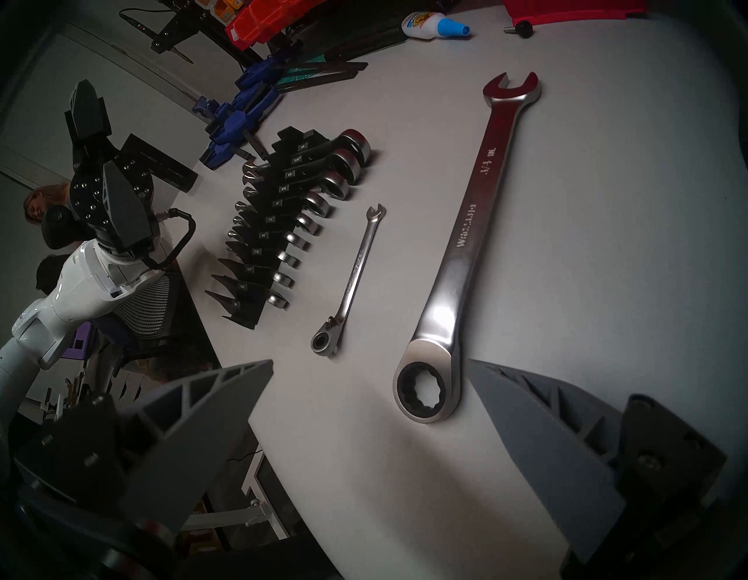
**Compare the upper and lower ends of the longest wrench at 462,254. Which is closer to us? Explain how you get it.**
Ends: lower 409,418; upper 511,68
Axis, upper to lower (right, down, forward): [-0.34, 0.92, -0.19]
Result: the lower end

